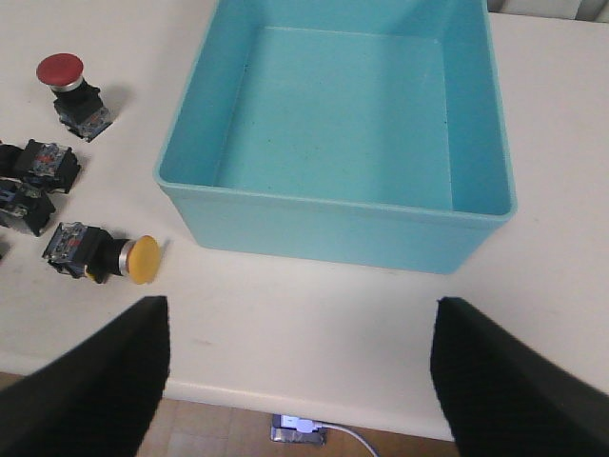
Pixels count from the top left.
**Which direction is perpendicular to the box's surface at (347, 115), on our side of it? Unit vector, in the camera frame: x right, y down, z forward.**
(0.01, -0.50, -0.87)

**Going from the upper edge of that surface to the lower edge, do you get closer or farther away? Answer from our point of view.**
Closer

